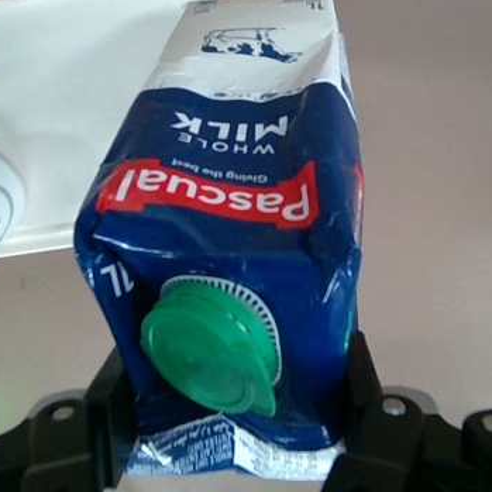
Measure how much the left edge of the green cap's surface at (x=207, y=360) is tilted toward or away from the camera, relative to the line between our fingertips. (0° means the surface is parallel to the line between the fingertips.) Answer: away by 15 deg
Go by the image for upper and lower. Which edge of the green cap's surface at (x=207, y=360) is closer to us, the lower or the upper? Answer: upper
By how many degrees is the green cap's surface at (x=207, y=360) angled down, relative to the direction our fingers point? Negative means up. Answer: 18
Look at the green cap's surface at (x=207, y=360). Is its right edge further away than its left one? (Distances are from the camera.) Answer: no
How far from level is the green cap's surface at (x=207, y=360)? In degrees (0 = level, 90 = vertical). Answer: 12 deg
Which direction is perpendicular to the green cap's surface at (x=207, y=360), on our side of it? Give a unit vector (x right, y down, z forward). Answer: [-0.29, 0.54, -0.79]
